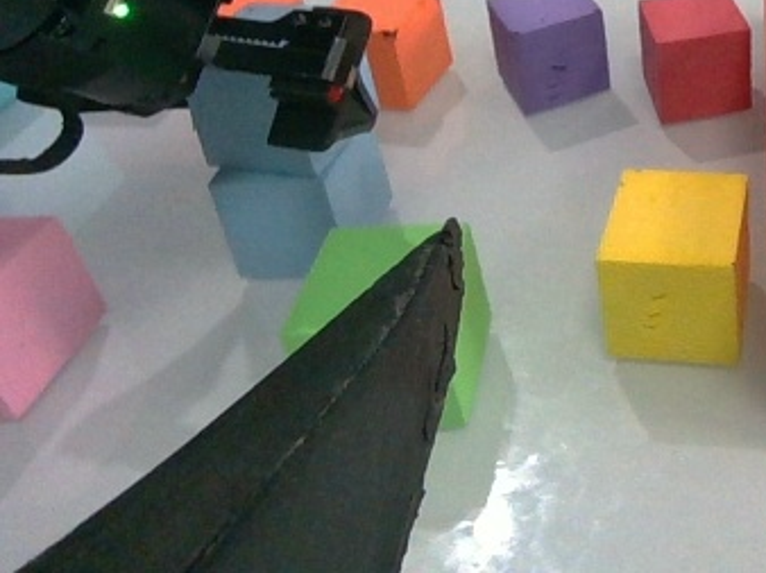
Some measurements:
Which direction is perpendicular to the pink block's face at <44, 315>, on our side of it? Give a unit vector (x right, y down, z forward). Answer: (0.94, 0.04, -0.35)
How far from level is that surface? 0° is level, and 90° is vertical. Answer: 89°
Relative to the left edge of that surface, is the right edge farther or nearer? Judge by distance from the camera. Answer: Farther
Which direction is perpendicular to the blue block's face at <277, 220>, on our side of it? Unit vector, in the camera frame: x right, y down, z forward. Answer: (-0.26, 0.72, -0.65)
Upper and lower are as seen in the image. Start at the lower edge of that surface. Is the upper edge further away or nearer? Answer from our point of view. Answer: Nearer
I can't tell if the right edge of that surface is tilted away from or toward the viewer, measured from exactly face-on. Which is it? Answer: Toward
